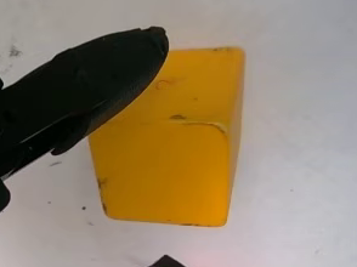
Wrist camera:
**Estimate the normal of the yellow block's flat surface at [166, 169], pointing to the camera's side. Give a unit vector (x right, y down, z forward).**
x=-0.18, y=0.55, z=-0.82

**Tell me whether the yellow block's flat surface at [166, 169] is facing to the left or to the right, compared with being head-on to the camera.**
To the left

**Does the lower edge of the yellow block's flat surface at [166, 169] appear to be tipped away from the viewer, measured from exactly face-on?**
Yes

